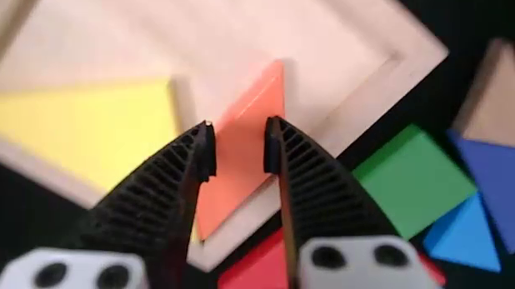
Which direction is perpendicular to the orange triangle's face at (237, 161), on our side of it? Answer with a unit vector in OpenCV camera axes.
(0.03, 0.56, -0.83)
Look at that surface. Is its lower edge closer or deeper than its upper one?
Deeper
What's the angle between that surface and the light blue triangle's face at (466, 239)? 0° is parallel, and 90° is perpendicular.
3 degrees
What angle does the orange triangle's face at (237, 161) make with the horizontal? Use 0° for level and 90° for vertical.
5 degrees
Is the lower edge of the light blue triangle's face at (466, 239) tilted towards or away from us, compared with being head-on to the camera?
Away
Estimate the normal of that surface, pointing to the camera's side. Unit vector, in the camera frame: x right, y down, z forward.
(0.04, 0.51, -0.86)
